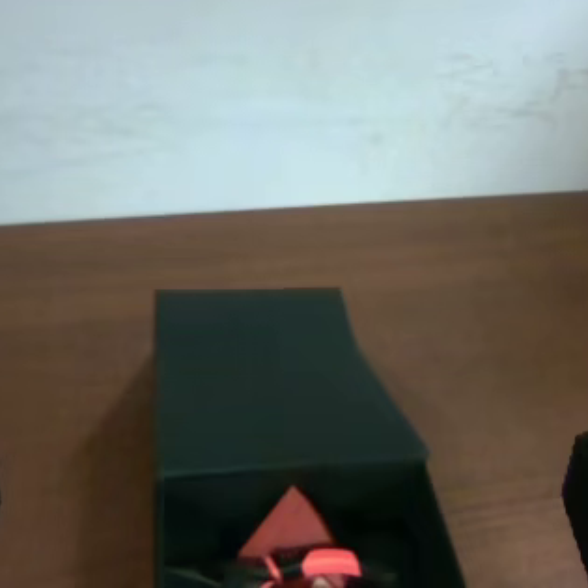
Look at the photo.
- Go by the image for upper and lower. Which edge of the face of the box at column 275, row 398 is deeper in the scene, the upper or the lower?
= Upper
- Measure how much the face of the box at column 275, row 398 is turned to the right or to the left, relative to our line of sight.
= 6° right
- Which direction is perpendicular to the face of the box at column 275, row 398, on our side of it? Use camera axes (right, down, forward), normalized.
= [0.07, -0.91, -0.40]
